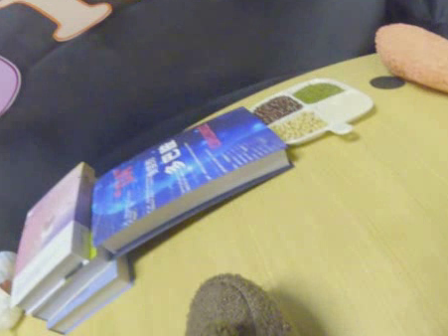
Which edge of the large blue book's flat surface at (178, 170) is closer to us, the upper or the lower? lower
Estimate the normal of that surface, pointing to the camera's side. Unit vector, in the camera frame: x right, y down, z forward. (-0.36, -0.75, -0.56)
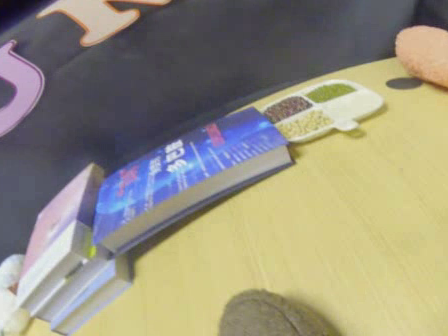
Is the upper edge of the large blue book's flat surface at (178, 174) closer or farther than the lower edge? farther
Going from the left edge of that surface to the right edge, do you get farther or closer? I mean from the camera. closer
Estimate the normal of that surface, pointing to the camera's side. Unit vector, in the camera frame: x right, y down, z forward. (-0.39, -0.77, -0.51)
